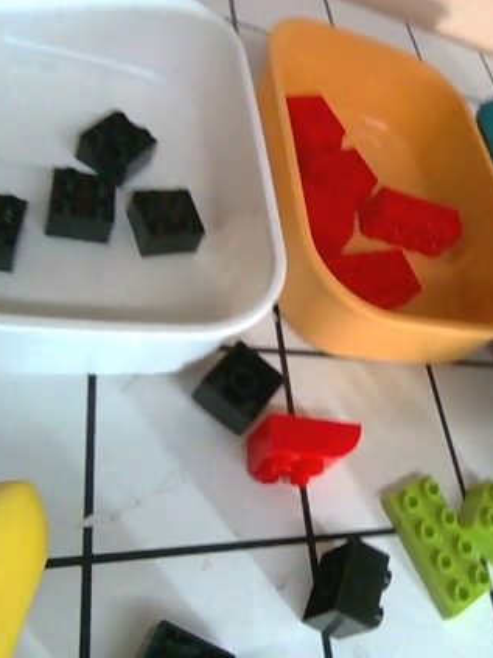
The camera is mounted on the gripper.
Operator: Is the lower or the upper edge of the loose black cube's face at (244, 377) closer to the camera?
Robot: lower
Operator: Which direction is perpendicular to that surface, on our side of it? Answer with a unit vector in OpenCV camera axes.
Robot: (0.28, -0.38, -0.88)
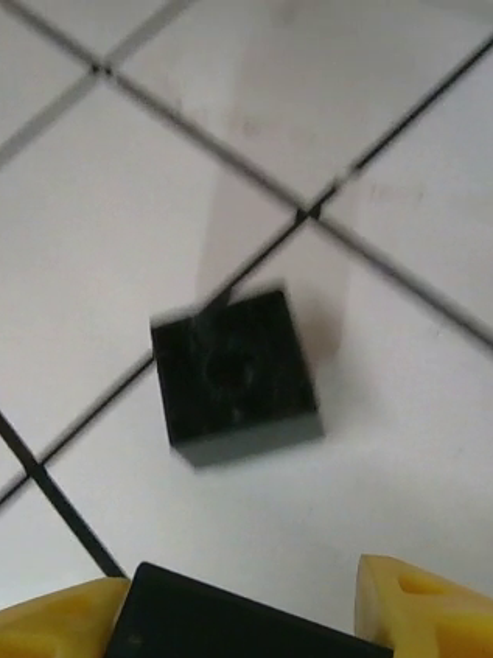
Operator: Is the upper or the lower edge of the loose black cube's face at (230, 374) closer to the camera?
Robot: lower
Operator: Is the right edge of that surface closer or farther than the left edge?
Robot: closer
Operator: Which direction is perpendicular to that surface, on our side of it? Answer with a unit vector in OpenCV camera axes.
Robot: (-0.19, -0.44, -0.88)
